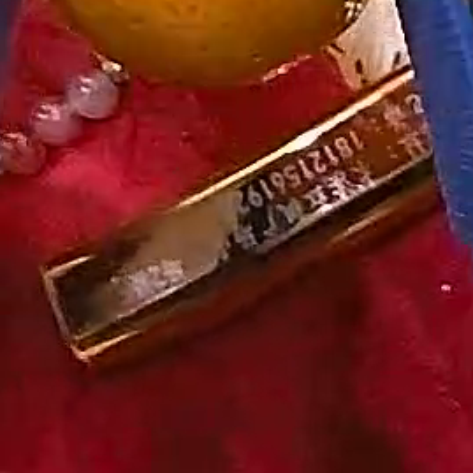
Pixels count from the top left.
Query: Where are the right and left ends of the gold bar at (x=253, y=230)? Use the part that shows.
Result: (x=443, y=120) and (x=55, y=326)
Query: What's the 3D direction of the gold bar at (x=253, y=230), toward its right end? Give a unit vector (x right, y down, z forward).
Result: (0.86, -0.48, -0.18)
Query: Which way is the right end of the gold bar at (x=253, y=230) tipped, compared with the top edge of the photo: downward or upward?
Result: Upward
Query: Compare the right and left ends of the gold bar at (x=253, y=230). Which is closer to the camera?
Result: The right end
